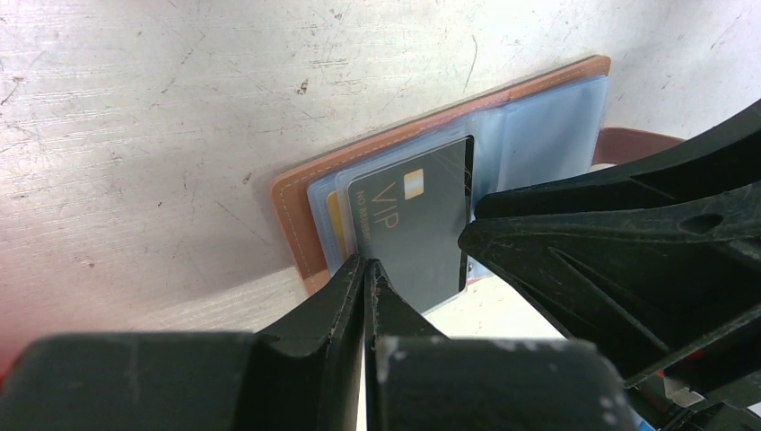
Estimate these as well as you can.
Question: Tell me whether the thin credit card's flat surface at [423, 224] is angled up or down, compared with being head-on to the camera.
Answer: Down.

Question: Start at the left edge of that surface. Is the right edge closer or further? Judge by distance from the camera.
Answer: Further.

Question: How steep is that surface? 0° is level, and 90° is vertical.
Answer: 2°.

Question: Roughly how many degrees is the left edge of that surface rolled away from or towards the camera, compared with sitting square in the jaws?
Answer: Towards by 27°.

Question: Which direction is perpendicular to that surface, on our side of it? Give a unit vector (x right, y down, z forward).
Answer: [0.45, 0.47, -0.76]

